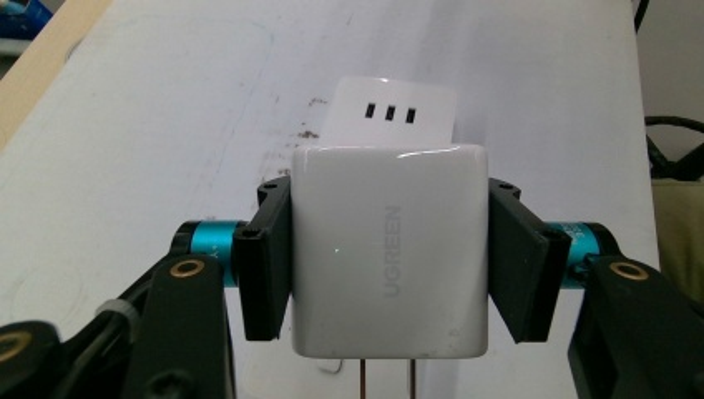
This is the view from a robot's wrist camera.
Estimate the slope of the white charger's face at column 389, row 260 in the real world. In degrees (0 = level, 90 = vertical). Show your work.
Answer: Normal (right, down, forward): (-0.05, 0.03, -1.00)
Up: (-0.11, -0.42, -0.90)
Result: 27°
